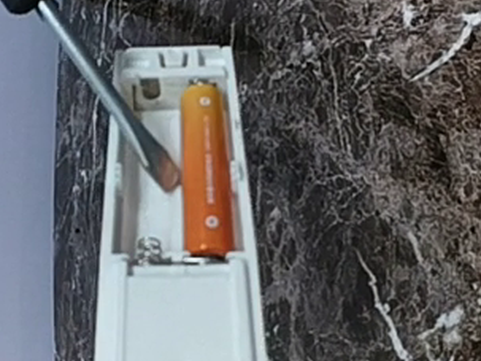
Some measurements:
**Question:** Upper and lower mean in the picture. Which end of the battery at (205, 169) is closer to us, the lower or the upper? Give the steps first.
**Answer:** Ends: upper (199, 81); lower (211, 257)
Axis, lower to upper (right, down, forward): x=-0.09, y=-0.83, z=0.55
Result: The lower end

